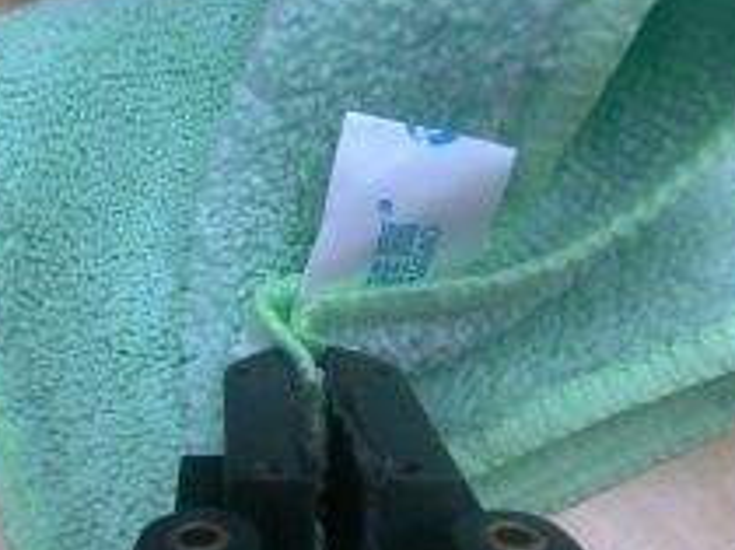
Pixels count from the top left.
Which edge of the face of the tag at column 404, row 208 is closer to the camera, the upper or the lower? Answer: upper
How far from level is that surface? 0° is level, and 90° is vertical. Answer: 51°
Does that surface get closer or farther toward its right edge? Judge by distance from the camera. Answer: farther
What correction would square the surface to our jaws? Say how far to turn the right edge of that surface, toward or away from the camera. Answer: turn it 4° toward the camera
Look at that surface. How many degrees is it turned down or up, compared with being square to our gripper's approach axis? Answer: 8° down
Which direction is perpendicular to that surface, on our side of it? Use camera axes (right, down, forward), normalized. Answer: x=0.21, y=0.32, z=-0.92
